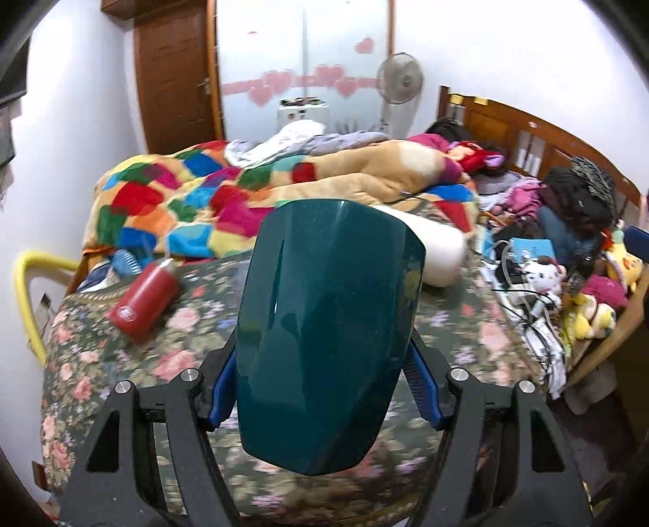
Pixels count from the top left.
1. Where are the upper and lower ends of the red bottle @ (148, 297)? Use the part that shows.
(175, 263) and (123, 333)
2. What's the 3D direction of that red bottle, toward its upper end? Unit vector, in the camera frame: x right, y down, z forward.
(0.26, -0.67, 0.69)
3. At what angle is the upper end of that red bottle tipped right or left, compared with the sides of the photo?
right by 37 deg
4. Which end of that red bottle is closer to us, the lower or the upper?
lower
